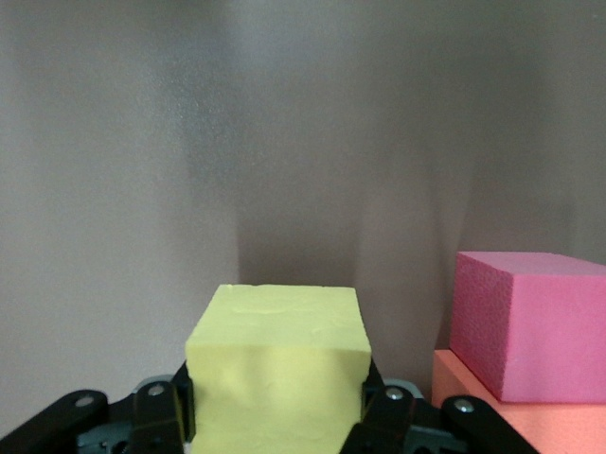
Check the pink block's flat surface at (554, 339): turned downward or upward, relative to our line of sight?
Downward.
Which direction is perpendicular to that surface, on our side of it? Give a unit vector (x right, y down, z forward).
[0.01, 0.10, -0.99]
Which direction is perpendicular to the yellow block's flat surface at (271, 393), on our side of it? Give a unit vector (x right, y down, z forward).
[0.02, 0.24, -0.97]
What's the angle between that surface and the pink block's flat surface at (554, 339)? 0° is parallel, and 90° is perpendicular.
8 degrees.
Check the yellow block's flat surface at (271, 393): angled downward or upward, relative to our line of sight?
Downward.
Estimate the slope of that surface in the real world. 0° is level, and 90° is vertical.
9 degrees.
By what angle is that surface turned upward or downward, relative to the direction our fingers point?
Downward by 10 degrees.
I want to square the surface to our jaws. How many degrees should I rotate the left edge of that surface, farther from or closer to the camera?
Turn it farther from the camera by 2 degrees.
